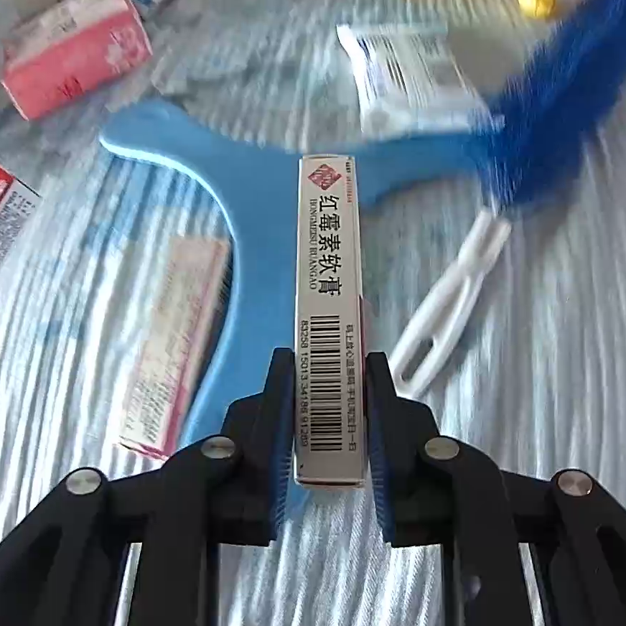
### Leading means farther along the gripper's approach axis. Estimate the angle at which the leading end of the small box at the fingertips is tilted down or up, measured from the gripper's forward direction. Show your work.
Ends: upper x=331, y=155; lower x=326, y=487
Axis, lower to upper (right, down, forward): [0.03, -0.94, 0.35]
Fingers: [0.02, -0.39, 0.92]
Result: up by 46°

